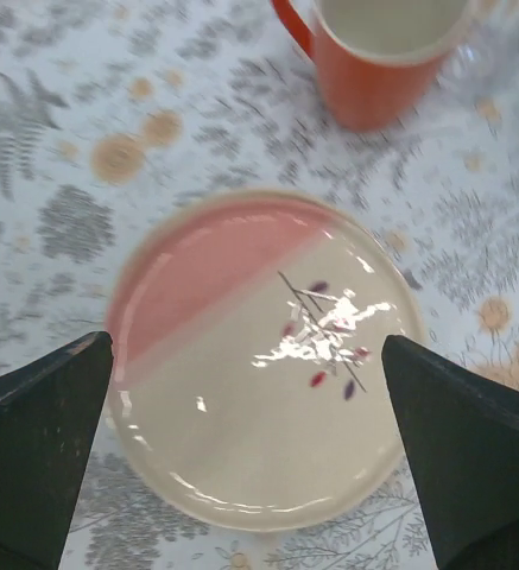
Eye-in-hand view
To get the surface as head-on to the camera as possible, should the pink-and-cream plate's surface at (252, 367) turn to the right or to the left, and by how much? Turn it 7° right.
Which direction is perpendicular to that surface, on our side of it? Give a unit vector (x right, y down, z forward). (-0.10, -0.24, -0.97)
